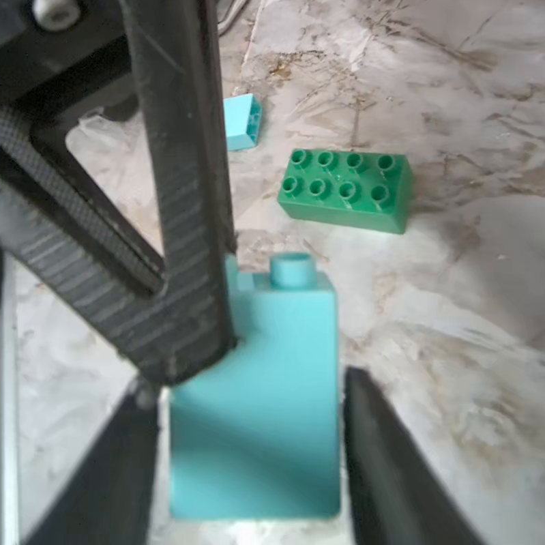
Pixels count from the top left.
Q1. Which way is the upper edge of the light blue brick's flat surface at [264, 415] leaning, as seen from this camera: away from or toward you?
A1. Toward me

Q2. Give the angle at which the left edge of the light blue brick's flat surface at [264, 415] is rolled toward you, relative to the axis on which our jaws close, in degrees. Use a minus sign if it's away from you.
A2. 0

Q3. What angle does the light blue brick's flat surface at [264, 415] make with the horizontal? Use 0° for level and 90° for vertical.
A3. 46°

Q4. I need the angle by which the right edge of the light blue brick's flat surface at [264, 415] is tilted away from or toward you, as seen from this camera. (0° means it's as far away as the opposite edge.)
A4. 1° away from me

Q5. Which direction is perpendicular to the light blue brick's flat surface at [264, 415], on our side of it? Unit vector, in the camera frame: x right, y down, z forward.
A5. x=0.03, y=0.28, z=-0.96

